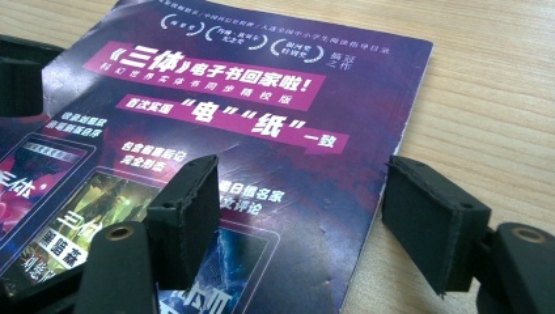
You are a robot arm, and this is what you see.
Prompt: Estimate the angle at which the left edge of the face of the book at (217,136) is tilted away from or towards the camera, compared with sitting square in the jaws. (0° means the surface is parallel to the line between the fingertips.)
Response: 7° away

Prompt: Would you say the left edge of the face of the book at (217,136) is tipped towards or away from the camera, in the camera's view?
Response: away

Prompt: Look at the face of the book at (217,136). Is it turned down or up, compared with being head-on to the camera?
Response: up

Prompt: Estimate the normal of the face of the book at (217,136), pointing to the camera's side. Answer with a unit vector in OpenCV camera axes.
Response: [-0.12, -0.52, -0.84]

